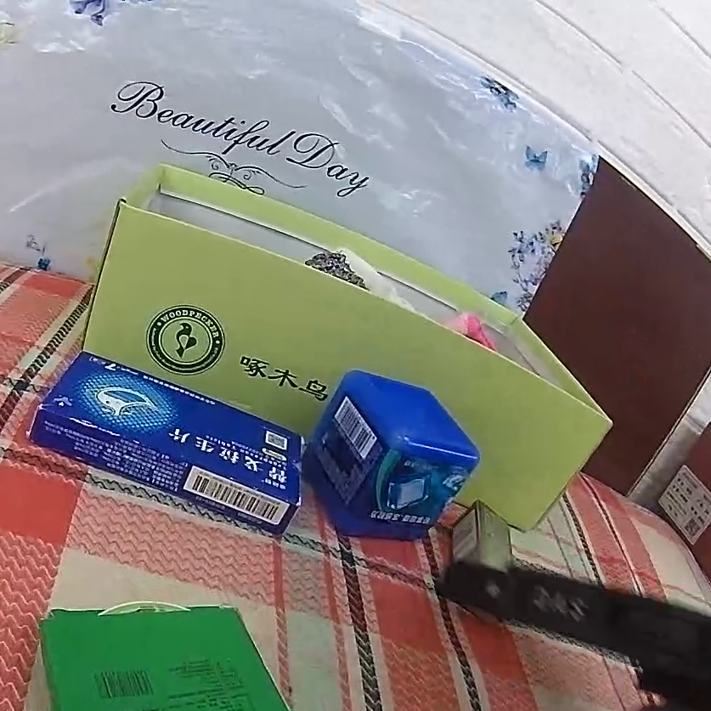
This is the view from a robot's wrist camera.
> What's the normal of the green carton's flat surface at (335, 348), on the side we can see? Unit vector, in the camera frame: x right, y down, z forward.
(0.13, 0.42, -0.90)
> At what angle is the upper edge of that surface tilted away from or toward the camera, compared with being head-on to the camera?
toward by 25 degrees
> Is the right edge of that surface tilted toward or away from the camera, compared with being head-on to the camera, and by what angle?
away by 7 degrees
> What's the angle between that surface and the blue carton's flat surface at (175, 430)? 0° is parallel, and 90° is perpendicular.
90 degrees
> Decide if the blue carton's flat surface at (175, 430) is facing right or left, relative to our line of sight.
right
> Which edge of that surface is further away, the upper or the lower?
upper
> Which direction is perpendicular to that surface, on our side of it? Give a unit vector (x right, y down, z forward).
(0.46, -0.82, -0.33)
